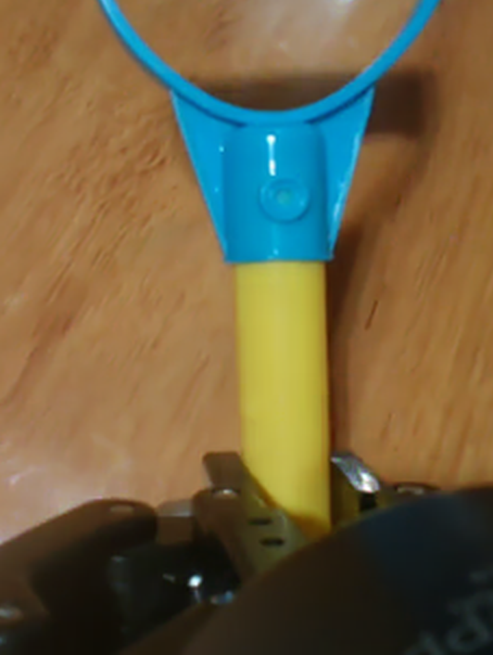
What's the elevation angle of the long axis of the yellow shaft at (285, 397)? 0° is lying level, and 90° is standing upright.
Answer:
15 degrees
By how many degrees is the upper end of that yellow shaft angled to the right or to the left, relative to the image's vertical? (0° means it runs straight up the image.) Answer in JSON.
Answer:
{"direction": "left", "degrees": 5}
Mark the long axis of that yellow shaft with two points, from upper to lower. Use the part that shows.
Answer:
(273, 262) and (298, 537)
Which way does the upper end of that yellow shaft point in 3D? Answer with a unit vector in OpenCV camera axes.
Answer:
[-0.08, -1.00, -0.04]
